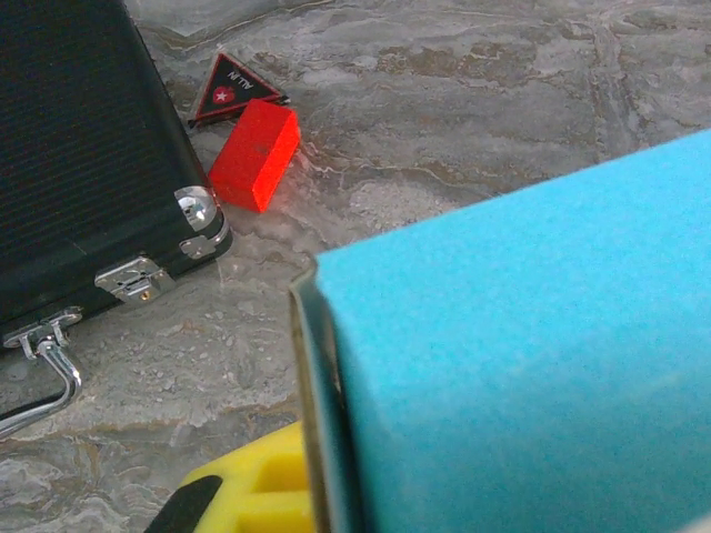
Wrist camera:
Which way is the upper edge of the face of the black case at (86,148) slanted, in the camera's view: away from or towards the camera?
Away from the camera
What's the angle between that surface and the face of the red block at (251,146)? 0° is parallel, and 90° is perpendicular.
1°
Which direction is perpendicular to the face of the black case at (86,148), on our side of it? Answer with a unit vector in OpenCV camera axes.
[0.01, -0.34, -0.94]
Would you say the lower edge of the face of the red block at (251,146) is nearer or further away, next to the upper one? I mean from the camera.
Nearer
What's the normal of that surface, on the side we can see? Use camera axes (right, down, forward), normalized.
[0.03, -0.34, -0.94]
